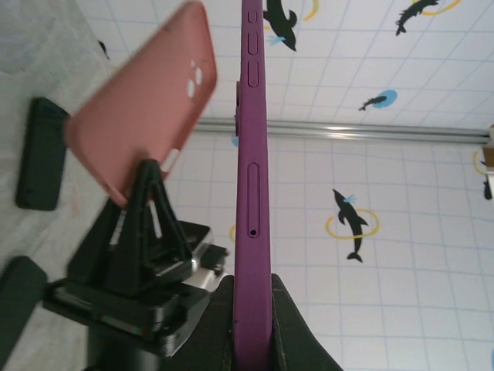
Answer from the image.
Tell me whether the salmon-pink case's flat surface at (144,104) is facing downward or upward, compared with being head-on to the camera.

Down.

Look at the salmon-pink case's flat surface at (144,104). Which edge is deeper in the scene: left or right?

Right.

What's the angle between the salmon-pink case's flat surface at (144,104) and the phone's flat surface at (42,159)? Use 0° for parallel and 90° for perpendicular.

17 degrees.

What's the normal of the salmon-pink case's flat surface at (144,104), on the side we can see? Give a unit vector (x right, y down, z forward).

(0.93, 0.23, -0.27)

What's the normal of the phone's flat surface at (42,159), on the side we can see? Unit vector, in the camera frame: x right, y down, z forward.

(1.00, 0.05, -0.04)

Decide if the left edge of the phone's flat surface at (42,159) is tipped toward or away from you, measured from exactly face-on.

Toward.

